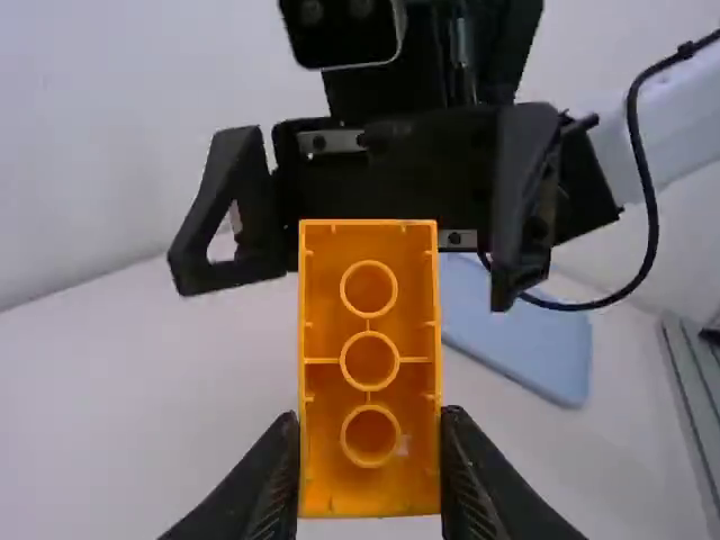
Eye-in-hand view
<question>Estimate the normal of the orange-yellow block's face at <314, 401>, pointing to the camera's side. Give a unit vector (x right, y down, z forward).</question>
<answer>(-0.02, -0.18, -0.98)</answer>
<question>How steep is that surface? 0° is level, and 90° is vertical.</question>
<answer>52 deg.</answer>
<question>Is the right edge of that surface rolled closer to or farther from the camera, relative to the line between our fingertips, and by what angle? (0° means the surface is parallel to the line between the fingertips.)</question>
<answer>0 deg.</answer>
